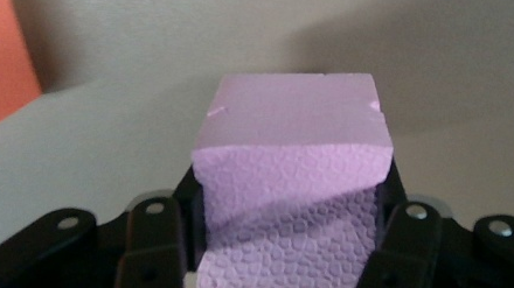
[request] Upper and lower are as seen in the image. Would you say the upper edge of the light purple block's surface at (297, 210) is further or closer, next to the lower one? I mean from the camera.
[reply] closer
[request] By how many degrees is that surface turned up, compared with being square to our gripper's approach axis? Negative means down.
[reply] -3
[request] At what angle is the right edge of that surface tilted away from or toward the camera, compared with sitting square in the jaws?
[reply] 2° away
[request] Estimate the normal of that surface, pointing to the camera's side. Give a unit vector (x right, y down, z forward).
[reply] [-0.11, 0.41, -0.90]
